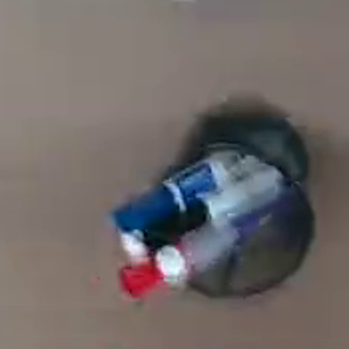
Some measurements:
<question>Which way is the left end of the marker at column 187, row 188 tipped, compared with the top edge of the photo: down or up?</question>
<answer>Down</answer>
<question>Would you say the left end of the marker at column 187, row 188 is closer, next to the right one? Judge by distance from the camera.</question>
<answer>Yes</answer>
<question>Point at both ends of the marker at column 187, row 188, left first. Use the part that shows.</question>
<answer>column 116, row 226 and column 257, row 150</answer>
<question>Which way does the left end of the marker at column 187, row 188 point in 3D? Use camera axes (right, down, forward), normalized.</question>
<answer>[-0.72, 0.38, -0.58]</answer>
